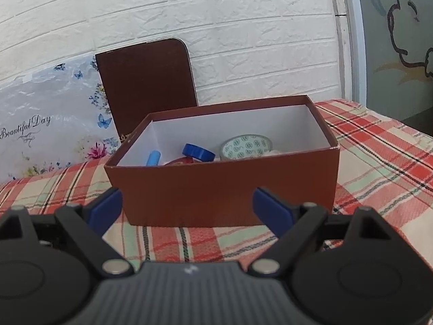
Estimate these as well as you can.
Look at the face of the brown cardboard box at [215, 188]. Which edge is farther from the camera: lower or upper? lower
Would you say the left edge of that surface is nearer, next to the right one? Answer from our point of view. nope
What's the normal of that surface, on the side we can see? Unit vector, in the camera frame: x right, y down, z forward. (-0.10, 0.57, -0.81)
